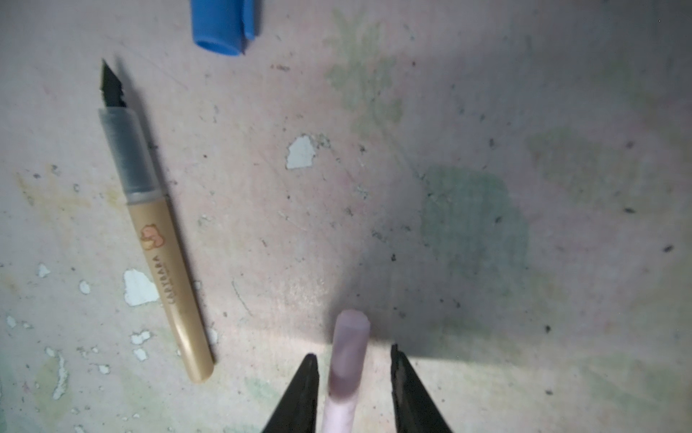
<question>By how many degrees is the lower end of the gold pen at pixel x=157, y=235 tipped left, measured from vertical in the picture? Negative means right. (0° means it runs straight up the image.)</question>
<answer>-18</answer>
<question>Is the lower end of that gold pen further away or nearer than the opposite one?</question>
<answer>Further away</answer>
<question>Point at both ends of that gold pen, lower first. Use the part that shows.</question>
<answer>x=205, y=380 and x=99, y=60</answer>
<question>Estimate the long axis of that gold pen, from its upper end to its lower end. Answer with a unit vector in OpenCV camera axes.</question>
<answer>(0.12, 0.96, 0.24)</answer>
